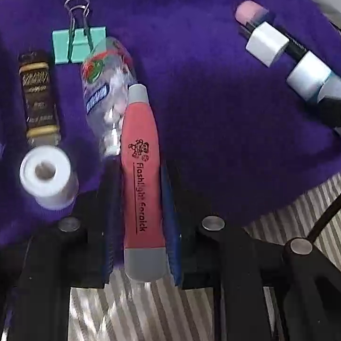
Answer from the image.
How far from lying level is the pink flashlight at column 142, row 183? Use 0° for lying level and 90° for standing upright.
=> 5°
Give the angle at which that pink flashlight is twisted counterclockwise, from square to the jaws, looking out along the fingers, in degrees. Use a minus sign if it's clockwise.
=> 2
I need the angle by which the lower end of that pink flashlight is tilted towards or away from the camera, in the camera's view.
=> 11° towards
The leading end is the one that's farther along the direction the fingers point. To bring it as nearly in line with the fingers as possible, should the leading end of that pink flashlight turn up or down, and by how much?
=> Turn it 47° down
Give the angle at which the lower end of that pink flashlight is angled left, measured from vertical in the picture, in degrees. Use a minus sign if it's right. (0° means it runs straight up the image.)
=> -2
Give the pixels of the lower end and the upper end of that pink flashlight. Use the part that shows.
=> column 144, row 282 and column 139, row 83
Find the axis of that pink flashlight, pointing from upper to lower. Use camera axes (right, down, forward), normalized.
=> (0.06, 0.98, -0.21)
